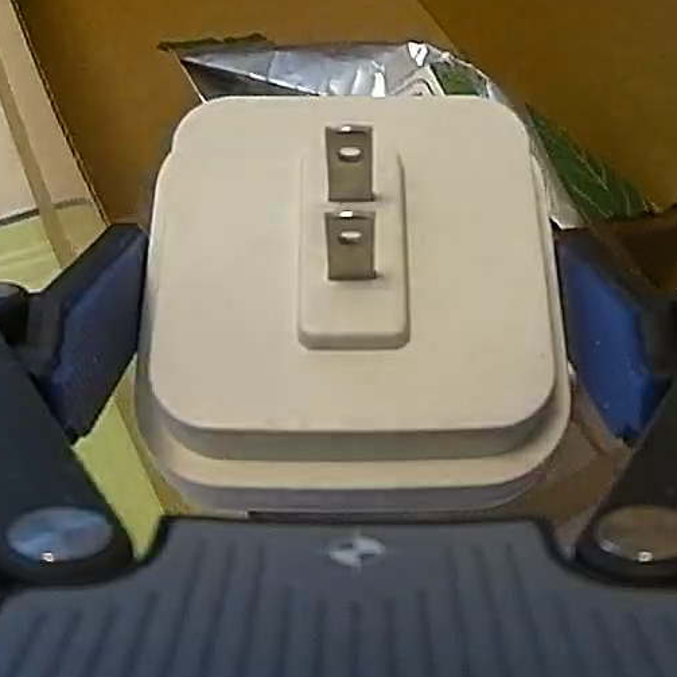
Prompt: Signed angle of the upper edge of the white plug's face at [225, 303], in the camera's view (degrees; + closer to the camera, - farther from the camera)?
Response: -25

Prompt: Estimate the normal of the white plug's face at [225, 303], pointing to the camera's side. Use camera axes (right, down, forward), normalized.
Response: x=0.01, y=-0.38, z=-0.92

